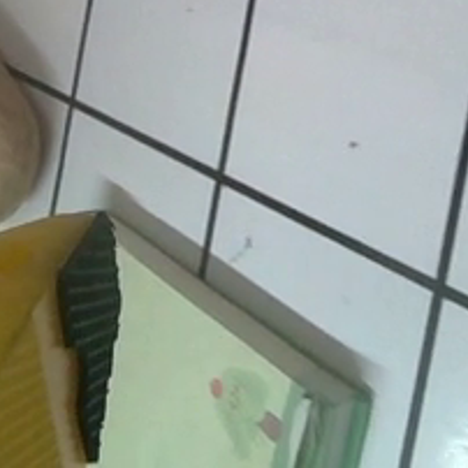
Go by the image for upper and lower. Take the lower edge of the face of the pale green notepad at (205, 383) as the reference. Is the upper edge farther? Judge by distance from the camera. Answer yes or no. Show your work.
Normal (right, down, forward): x=-0.77, y=0.16, z=-0.62
Result: no
